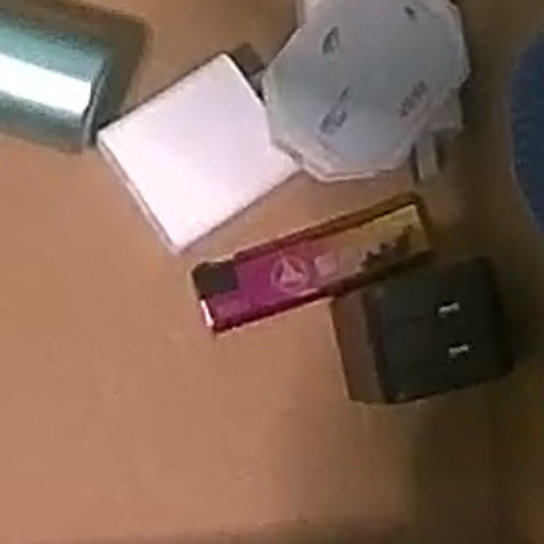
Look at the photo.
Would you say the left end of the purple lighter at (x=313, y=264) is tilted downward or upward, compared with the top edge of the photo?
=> downward
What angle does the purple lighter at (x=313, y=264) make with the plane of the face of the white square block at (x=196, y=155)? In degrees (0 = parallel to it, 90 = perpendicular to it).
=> 2°
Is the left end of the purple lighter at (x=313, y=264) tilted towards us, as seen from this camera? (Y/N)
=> Y
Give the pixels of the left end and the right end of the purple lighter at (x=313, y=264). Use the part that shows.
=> (x=200, y=305) and (x=425, y=219)
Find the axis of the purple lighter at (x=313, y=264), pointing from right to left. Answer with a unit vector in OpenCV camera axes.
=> x=-0.92, y=0.34, z=-0.19
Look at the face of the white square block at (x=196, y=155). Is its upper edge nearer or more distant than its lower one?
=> more distant
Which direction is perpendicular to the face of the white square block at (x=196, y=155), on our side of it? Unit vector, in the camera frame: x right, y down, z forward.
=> x=0.14, y=-0.08, z=-0.99
